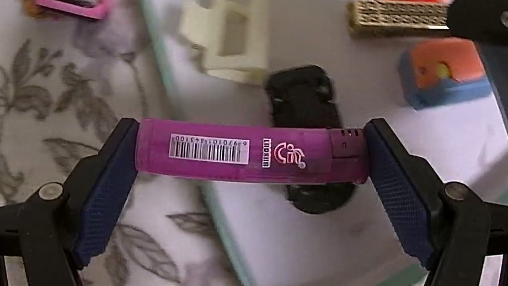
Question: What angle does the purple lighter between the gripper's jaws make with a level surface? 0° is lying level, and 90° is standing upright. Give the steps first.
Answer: Ends: right (368, 159); left (136, 141)
Axis, left to right (right, down, forward): (1.00, 0.08, 0.02)
Up: (0.01, -0.15, -0.99)
Result: 1 degree

